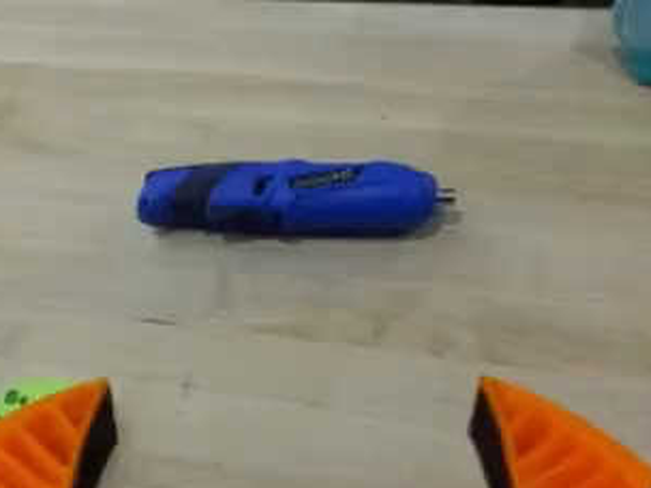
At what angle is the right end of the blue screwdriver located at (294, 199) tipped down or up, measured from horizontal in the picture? down by 1 deg
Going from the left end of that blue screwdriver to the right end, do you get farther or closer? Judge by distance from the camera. closer
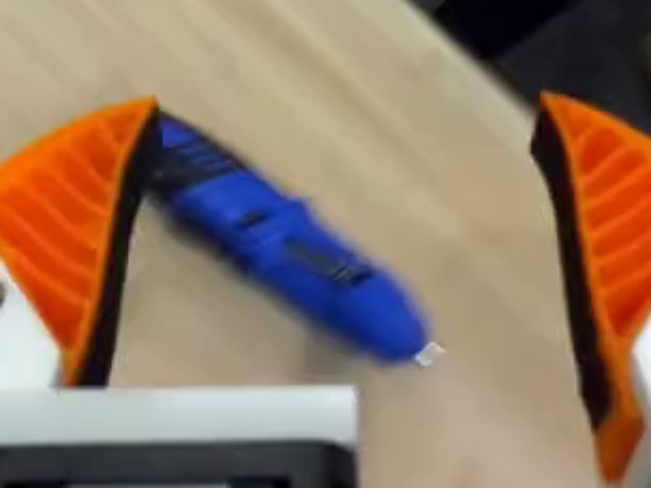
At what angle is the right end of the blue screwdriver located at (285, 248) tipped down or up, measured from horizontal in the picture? down by 38 deg
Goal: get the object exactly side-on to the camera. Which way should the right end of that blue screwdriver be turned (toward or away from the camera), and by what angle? turn it toward the camera by 8 deg
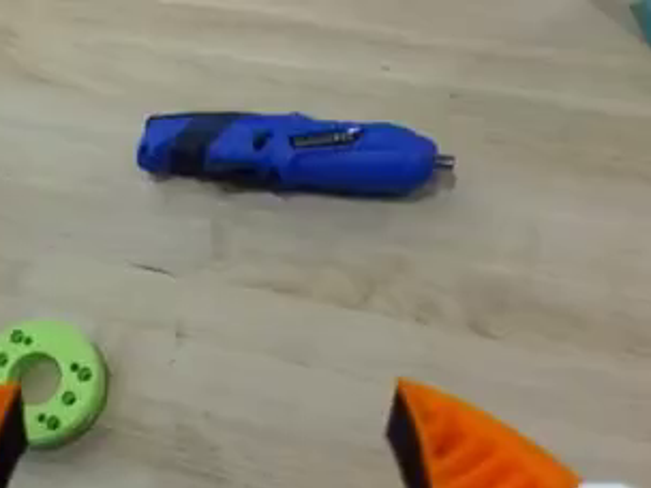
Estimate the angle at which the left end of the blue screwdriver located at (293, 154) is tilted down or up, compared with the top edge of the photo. up by 5 deg
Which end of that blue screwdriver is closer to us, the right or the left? the right end
